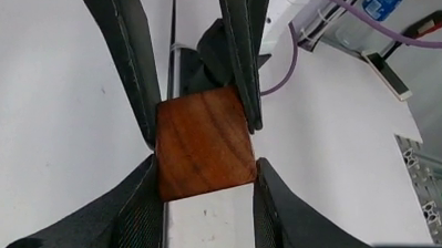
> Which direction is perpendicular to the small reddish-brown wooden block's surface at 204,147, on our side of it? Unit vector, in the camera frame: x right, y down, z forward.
(-0.14, -0.67, -0.73)
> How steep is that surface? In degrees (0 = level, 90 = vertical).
38 deg
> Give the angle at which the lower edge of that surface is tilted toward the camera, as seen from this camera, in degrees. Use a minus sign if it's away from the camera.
40
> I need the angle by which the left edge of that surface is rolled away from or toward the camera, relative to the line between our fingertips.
away from the camera by 8 deg
